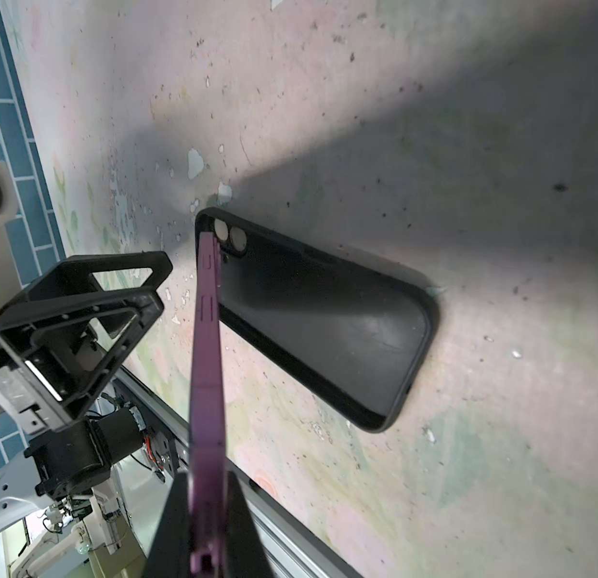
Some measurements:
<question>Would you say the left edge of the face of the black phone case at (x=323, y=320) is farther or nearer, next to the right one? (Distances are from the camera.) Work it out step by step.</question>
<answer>Normal (right, down, forward): (-0.62, 0.28, -0.73)
Result: Farther</answer>
